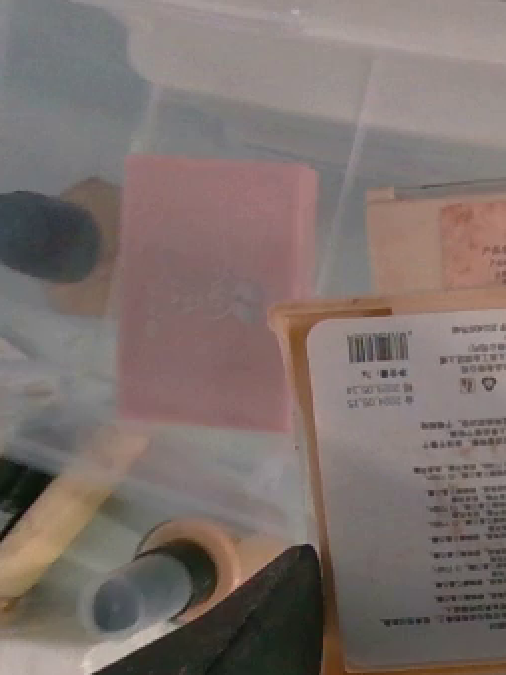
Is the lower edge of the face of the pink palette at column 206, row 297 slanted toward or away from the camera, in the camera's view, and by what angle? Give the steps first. Normal (right, down, forward): (-0.37, -0.06, -0.93)
Result: Toward by 6 degrees
